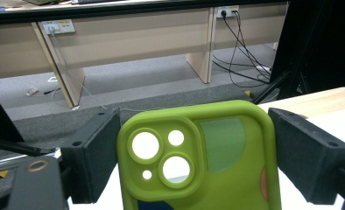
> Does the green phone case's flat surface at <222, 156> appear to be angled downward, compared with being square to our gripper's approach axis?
No.
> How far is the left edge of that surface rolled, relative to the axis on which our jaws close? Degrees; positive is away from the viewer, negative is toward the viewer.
-1
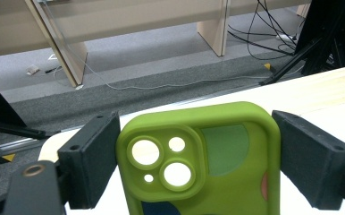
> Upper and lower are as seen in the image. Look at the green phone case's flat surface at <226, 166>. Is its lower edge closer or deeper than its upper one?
Deeper.
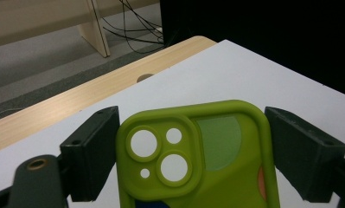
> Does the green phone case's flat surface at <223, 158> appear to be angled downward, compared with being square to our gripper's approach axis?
No.
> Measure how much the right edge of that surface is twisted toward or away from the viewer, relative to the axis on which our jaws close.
2° toward.
